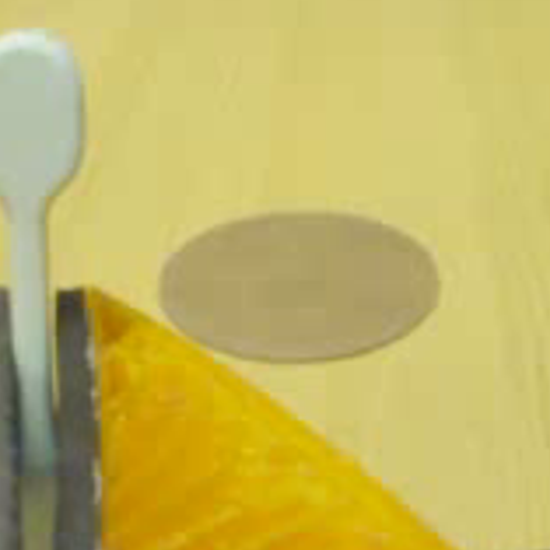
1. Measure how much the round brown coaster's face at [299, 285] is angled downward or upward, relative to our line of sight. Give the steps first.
Normal (right, down, forward): [-0.01, -0.80, -0.59]
Result: up by 53 degrees
